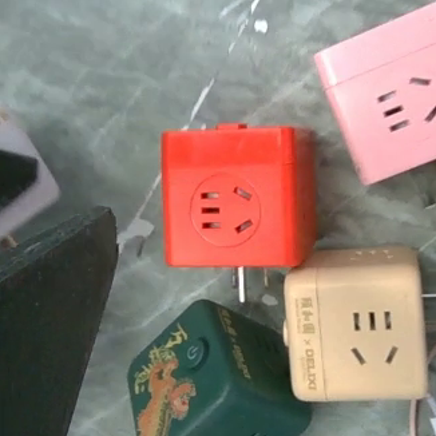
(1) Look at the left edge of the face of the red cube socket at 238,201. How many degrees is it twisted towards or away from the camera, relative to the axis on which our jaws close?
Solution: 9 deg away.
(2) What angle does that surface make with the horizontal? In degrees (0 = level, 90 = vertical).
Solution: 1 deg.
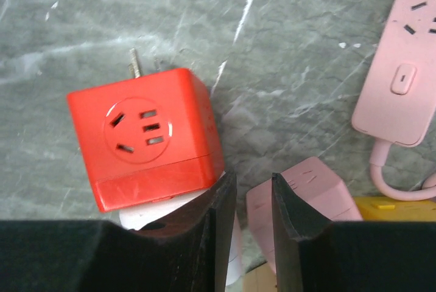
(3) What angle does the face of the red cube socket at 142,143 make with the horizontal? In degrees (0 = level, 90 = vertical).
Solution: 7 deg.
